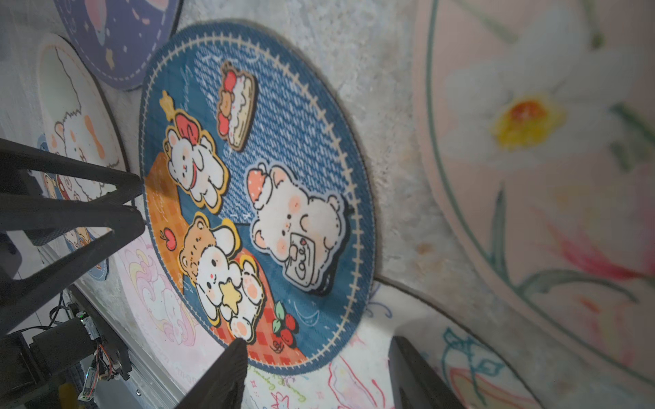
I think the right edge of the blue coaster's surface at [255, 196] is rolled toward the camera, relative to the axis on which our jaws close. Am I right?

yes

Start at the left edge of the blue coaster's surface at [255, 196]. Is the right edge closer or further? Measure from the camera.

closer

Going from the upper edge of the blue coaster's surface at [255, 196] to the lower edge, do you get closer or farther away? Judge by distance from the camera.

farther away

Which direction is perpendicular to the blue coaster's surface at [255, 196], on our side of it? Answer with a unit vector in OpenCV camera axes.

(-0.48, 0.25, -0.84)

